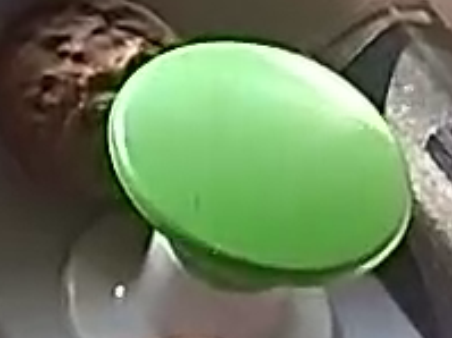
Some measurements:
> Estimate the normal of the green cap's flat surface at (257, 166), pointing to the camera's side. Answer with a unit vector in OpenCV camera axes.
[0.25, -0.63, -0.74]
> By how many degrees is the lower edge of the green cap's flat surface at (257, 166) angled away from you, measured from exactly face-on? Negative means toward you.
-41
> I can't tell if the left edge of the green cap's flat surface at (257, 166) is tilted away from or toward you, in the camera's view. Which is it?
Toward
